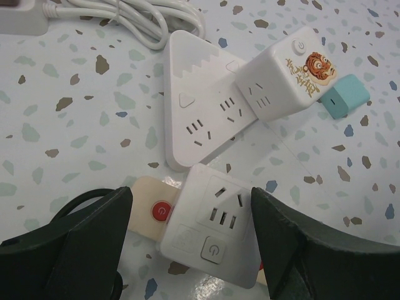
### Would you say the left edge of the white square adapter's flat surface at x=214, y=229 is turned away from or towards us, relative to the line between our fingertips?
towards us

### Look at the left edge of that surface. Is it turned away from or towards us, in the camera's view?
towards us

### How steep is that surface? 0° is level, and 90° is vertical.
4°

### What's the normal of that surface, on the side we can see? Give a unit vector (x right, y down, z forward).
x=0.19, y=-0.26, z=-0.95

